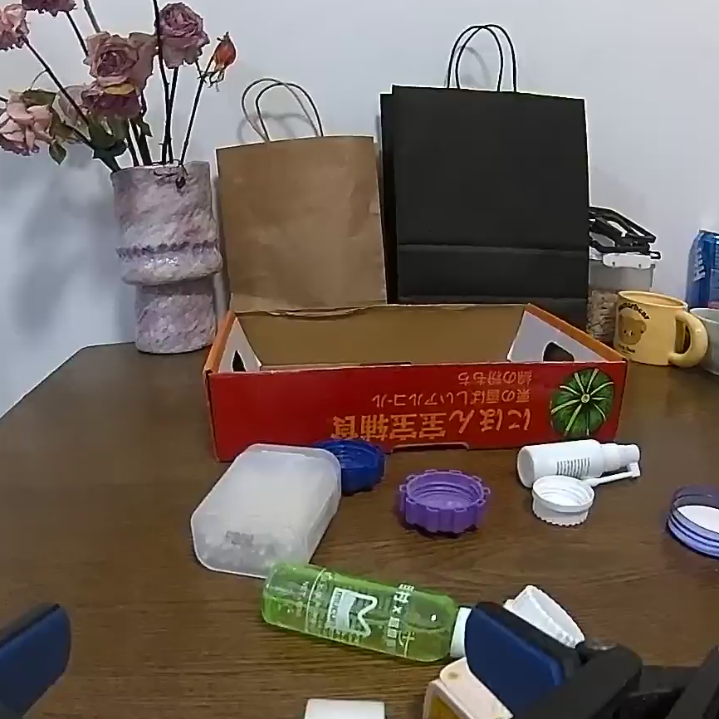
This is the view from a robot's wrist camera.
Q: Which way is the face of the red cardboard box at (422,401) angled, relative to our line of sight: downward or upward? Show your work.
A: Normal (right, down, forward): (0.12, 0.32, -0.94)
Result: down
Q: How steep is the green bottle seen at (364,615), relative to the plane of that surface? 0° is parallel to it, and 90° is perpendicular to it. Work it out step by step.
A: Ends: right (467,636); left (262,592)
Axis, left to right (right, down, forward): (0.96, 0.08, -0.29)
Other normal: (0.12, 0.32, -0.94)
Result: 24 degrees
